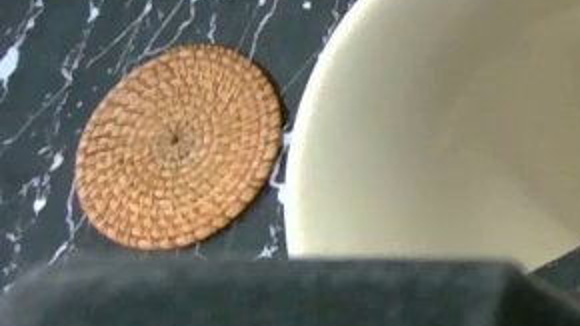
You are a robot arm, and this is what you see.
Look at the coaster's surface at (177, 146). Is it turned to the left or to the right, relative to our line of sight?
Left
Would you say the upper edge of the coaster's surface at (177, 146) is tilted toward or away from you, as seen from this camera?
Away
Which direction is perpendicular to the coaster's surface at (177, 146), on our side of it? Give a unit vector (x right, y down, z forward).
(-0.57, -0.17, -0.81)
